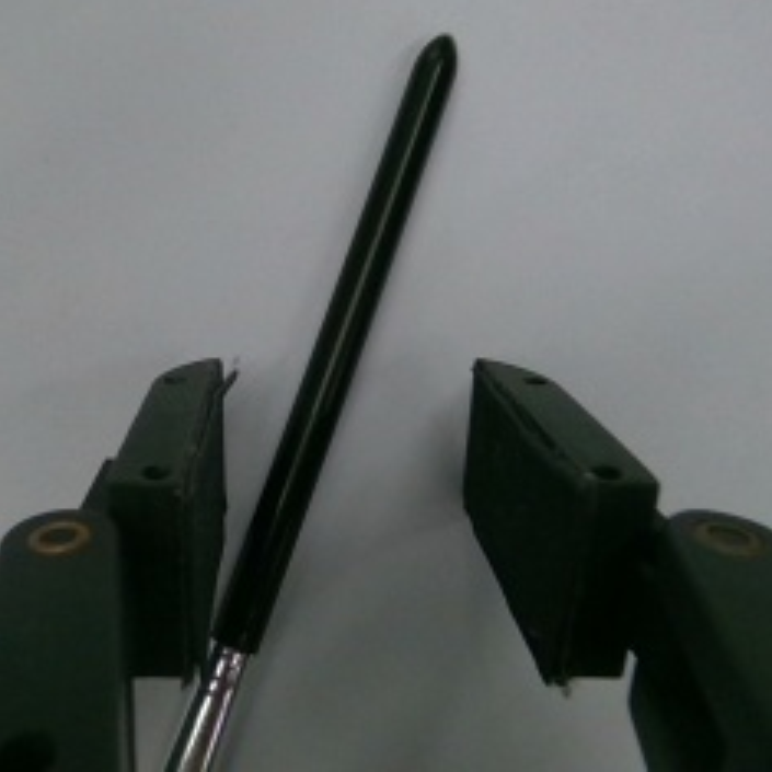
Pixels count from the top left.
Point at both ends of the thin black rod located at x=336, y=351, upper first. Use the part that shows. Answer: x=447, y=37 and x=232, y=648
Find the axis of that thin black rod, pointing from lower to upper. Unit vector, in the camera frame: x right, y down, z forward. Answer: (0.32, -0.93, 0.17)
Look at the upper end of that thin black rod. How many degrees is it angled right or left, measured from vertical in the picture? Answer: 19° right
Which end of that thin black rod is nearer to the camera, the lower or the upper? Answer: the lower end
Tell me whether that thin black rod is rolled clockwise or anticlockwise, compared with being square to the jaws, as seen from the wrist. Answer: clockwise
